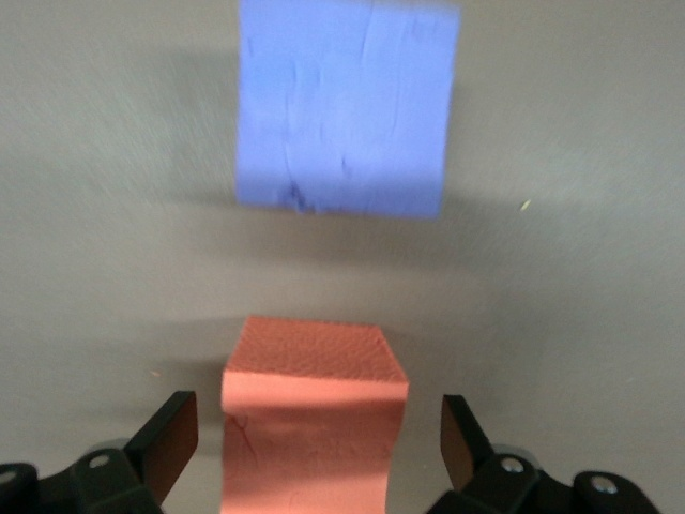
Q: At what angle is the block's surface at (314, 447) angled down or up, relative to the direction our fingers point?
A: 6° down.
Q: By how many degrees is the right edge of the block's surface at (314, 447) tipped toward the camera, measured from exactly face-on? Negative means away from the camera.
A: -3
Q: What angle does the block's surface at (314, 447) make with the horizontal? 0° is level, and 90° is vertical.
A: 1°.
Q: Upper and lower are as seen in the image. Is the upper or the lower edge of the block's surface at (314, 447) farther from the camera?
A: Lower.
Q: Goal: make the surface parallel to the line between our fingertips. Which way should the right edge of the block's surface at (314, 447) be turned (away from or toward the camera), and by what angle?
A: Turn it 6° toward the camera.
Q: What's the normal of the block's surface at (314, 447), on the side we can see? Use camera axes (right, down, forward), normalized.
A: [0.09, 0.18, -0.98]
